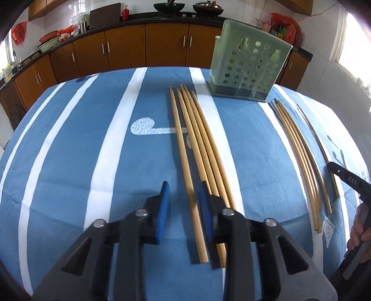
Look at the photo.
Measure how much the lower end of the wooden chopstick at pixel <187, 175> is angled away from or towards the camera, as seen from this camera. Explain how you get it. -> Ends: lower <204, 262>; upper <170, 86>
Axis, upper to lower (right, down, forward): x=0.16, y=0.81, z=-0.57
Result: 39 deg towards
